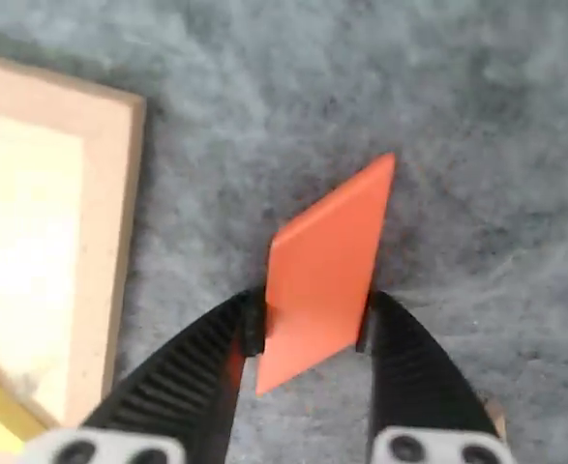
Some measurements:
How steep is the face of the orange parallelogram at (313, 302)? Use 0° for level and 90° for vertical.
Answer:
2°.
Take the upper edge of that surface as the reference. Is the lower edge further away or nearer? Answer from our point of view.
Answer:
Further away.
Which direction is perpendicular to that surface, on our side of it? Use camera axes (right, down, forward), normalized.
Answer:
(-0.03, 0.42, -0.91)
